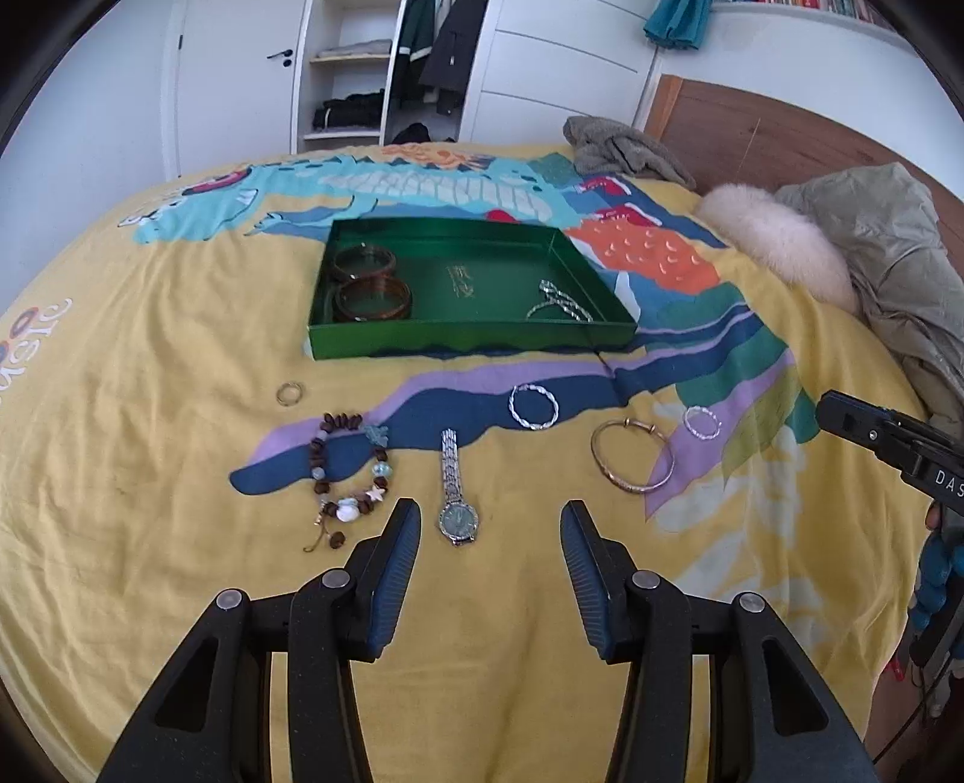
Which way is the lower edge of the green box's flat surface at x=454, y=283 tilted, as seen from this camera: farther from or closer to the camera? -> Closer to the camera
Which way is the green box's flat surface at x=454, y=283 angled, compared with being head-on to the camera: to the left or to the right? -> To the right
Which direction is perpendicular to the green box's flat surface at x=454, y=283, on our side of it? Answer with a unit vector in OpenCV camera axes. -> (0.18, -0.66, -0.73)
